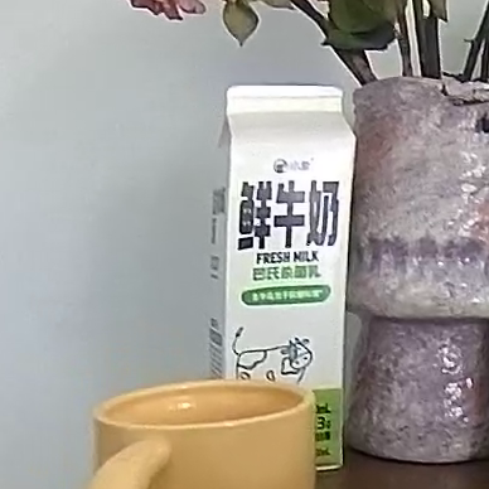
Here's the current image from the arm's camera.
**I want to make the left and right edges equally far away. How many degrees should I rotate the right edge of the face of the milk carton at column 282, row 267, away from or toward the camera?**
Turn it toward the camera by 12°

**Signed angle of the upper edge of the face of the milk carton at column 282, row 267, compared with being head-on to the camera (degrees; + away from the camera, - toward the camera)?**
-2

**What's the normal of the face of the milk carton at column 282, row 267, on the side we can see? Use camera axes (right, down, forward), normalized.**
(0.16, 0.01, -0.99)

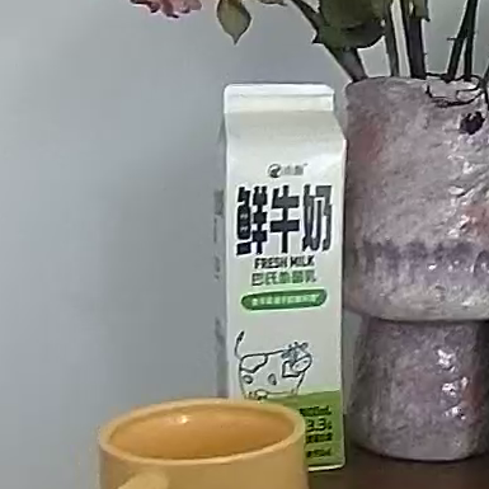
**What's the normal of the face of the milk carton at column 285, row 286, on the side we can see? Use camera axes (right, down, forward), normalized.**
(0.14, 0.07, -0.99)

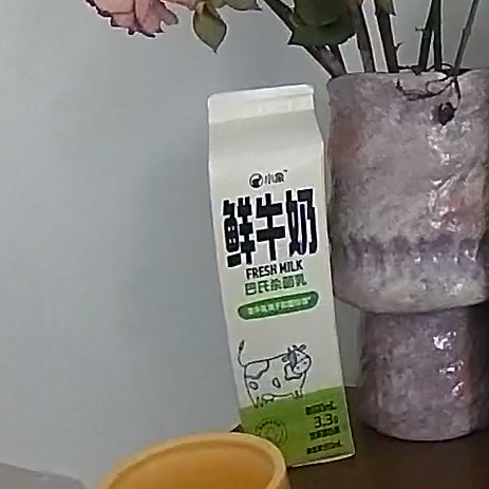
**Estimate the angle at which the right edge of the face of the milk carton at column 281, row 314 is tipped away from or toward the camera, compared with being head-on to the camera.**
Away from the camera by 7°

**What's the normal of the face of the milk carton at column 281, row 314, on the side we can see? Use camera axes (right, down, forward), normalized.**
(0.07, 0.14, -0.99)

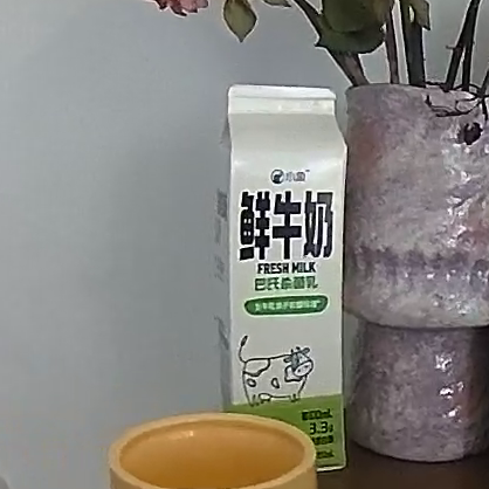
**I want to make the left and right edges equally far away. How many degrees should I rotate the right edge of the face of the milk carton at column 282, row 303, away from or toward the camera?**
Turn it toward the camera by 11°

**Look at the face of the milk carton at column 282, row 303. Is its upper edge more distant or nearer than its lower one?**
Nearer

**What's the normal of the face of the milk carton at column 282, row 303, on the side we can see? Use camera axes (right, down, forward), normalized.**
(0.14, 0.12, -0.98)

